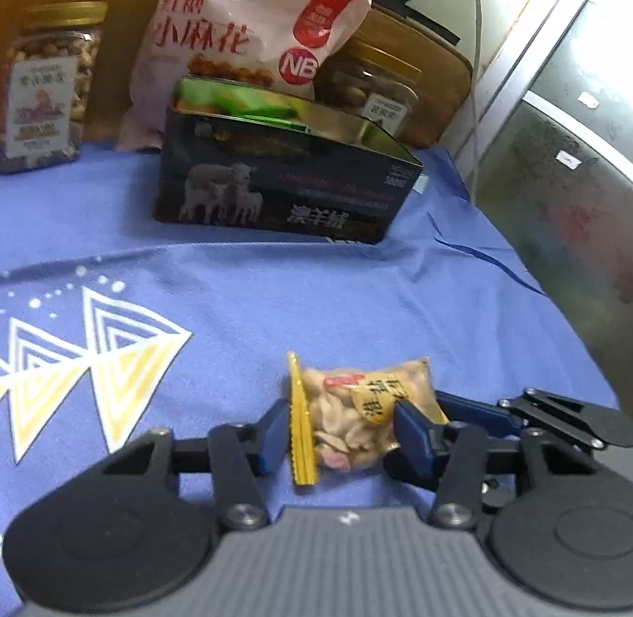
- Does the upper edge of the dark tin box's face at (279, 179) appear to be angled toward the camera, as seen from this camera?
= yes
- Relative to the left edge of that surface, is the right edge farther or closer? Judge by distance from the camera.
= farther
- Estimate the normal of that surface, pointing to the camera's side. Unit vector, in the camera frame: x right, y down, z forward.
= x=0.30, y=0.73, z=-0.62
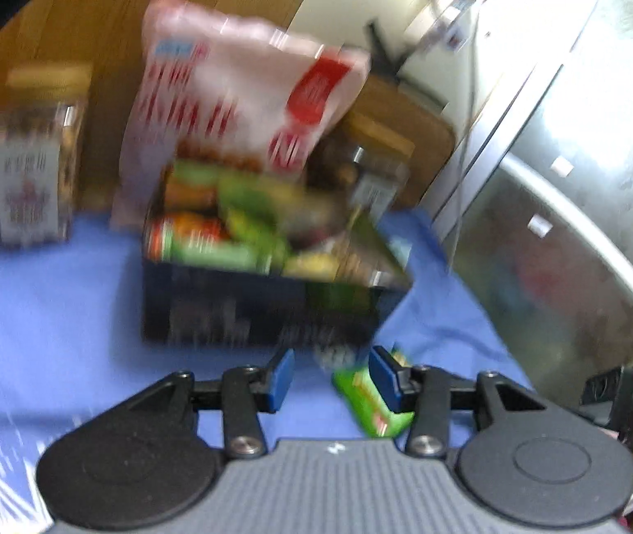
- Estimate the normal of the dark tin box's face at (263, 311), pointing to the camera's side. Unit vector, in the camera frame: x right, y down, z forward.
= x=0.31, y=0.64, z=-0.71
